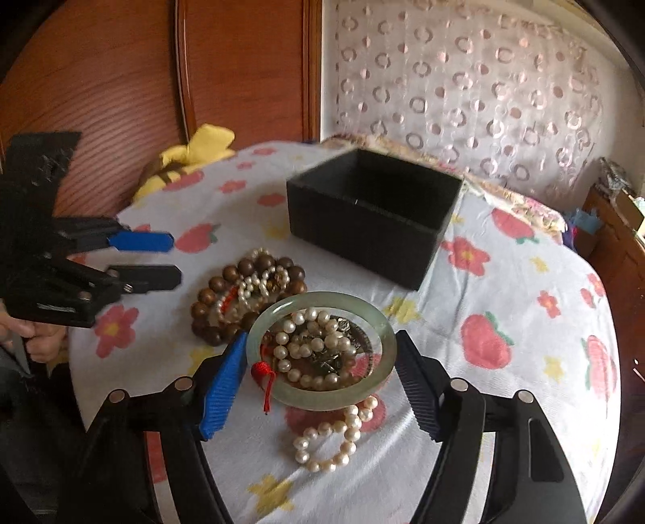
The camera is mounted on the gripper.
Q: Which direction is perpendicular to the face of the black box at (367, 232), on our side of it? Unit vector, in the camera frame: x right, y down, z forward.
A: (-0.57, 0.55, -0.60)
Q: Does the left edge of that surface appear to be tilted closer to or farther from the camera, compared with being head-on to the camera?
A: farther
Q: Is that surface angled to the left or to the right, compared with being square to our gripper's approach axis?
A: left
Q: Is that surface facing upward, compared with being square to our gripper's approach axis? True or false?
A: false
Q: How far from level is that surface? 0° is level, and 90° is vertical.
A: 90 deg
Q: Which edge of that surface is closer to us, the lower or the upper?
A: upper
